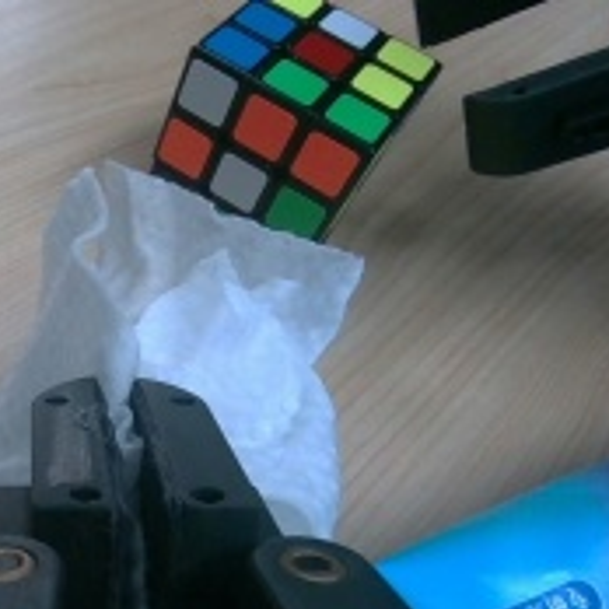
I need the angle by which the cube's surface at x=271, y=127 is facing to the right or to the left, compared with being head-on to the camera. 23° left
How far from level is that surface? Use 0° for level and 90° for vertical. 88°
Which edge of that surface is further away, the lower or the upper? lower
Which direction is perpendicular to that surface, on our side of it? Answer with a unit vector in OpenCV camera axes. x=-0.35, y=0.52, z=-0.78
